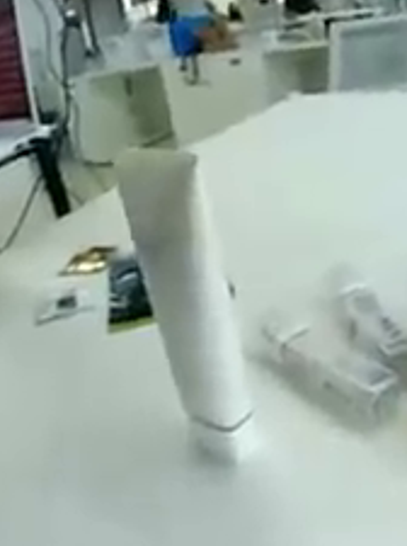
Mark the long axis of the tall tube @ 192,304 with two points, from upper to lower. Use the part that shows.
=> 150,147 and 236,461
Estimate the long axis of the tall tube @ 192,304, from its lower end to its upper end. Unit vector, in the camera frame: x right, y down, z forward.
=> [-0.22, -0.88, -0.42]
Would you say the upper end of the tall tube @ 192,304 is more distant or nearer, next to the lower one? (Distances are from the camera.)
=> Nearer
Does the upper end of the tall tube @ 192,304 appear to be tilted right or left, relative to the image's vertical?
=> Left
